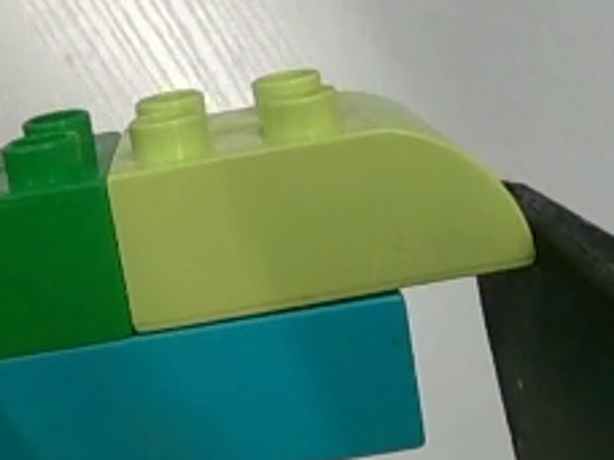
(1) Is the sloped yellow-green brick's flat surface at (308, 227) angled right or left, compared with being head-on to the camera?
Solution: right
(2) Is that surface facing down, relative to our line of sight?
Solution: yep
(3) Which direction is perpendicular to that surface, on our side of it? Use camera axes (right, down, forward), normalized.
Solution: (0.14, 0.28, -0.95)
